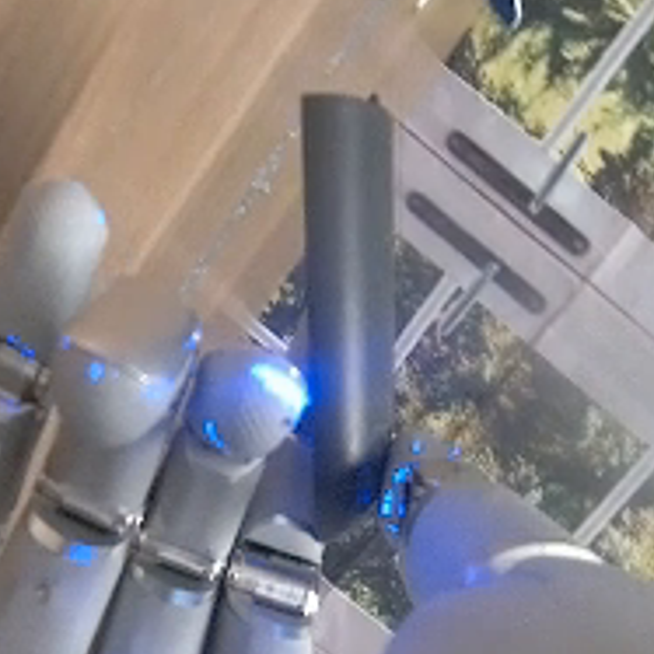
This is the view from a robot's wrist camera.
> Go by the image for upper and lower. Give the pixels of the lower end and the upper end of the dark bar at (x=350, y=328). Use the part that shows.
(x=348, y=537) and (x=351, y=93)
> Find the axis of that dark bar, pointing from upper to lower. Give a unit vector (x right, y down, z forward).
(0.01, 1.00, -0.03)
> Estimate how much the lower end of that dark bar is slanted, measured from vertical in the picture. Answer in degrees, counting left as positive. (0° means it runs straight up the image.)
0
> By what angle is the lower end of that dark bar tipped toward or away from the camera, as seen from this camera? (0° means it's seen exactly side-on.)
Toward by 1°.
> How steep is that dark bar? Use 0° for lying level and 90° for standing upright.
41°.
